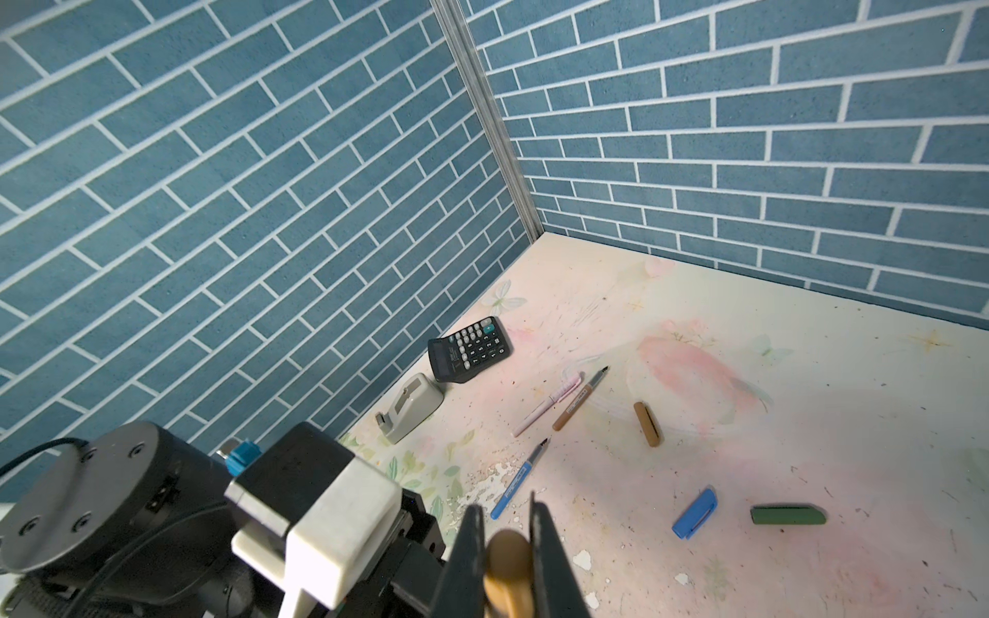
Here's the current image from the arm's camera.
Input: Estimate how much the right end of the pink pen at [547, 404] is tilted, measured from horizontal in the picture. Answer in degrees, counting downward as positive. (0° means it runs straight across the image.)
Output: -40
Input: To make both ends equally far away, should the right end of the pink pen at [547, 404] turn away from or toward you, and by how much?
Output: Turn it 6 deg toward me.
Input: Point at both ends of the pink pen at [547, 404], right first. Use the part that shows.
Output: [582, 375] and [512, 434]
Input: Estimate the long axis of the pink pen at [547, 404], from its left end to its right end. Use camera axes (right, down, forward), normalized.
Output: x=0.80, y=-0.58, z=0.13
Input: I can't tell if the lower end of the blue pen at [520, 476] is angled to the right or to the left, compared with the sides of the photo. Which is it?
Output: To the left.
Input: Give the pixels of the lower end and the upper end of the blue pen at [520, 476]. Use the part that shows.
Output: [492, 518] and [547, 437]
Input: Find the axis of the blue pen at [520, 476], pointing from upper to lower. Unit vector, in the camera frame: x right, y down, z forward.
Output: x=-0.64, y=0.68, z=-0.36
